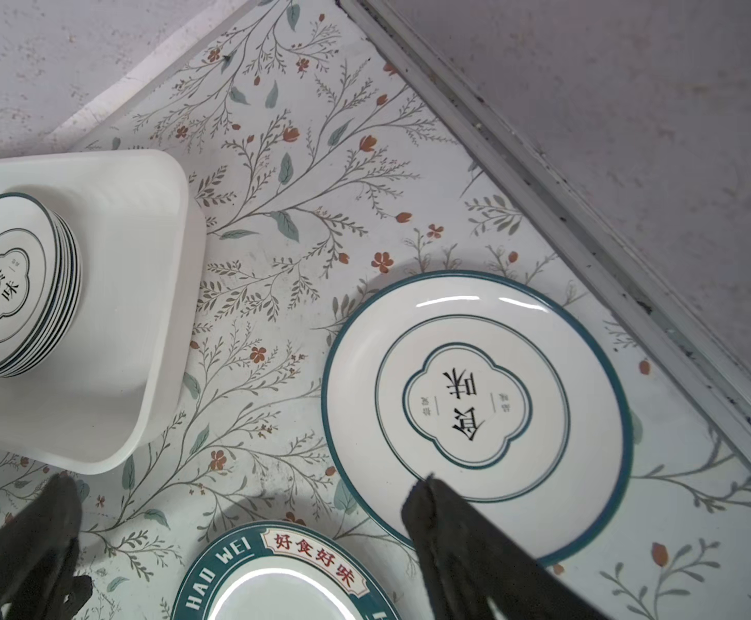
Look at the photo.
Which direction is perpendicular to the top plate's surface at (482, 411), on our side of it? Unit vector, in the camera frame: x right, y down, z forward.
[0.00, -0.20, -0.98]
